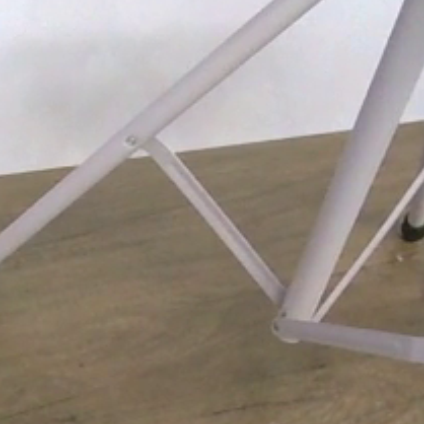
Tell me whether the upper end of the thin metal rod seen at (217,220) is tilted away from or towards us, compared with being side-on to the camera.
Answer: towards
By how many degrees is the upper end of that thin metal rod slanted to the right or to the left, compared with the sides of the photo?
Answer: left by 40°
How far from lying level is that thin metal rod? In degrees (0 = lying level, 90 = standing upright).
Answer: 39°
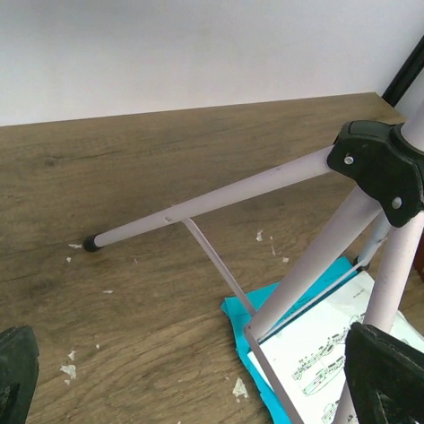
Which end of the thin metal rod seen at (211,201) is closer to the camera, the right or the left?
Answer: right
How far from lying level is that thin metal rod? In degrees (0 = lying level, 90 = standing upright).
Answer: 52°
